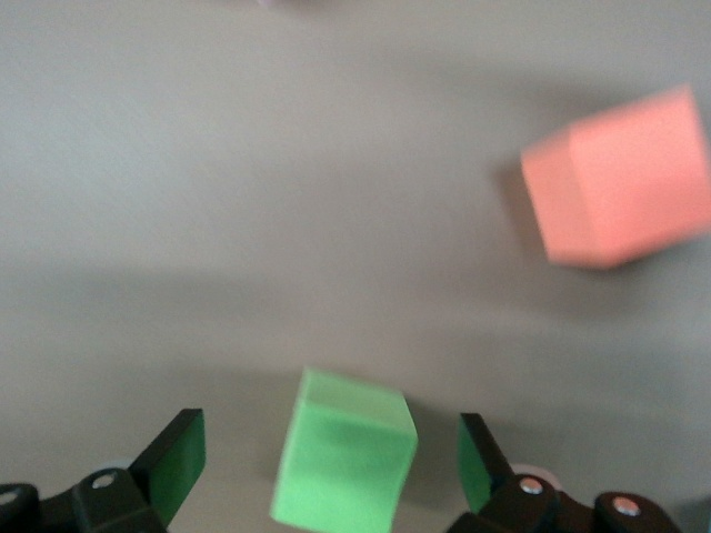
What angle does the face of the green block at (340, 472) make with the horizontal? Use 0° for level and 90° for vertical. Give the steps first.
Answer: Normal (right, down, forward): (-0.02, 0.12, -0.99)
Up: (0.00, 0.05, -1.00)
Result: 5°.
